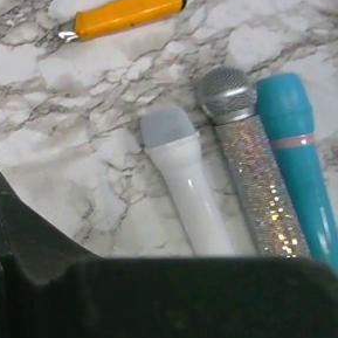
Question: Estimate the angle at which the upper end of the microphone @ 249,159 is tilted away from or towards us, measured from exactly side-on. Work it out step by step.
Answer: Ends: upper 217,68; lower 284,259
Axis, lower to upper (right, down, forward): (-0.28, -0.94, -0.20)
Result: Towards us by 13 degrees

